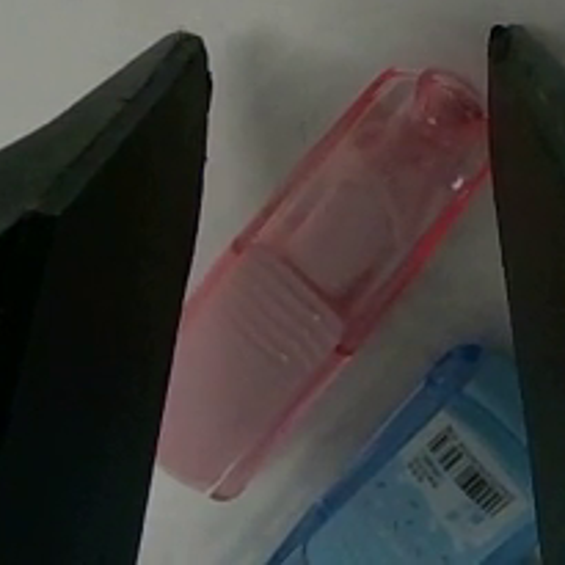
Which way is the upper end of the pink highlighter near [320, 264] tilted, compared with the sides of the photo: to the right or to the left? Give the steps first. Ends: upper [460, 80]; lower [164, 468]
Result: to the right
